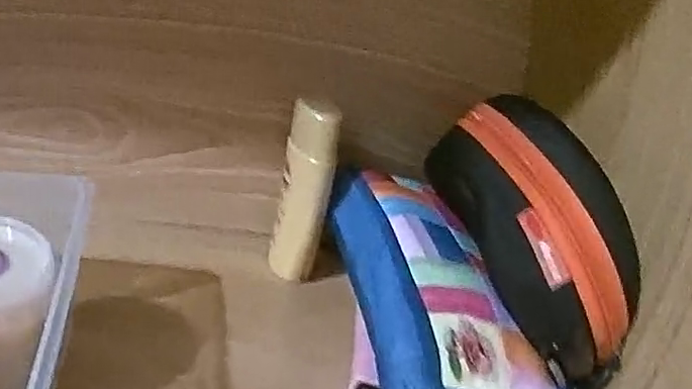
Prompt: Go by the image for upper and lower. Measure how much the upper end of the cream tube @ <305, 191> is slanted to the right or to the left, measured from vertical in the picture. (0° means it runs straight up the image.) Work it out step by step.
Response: Ends: upper <318, 101>; lower <287, 281>
Result: right by 10 degrees

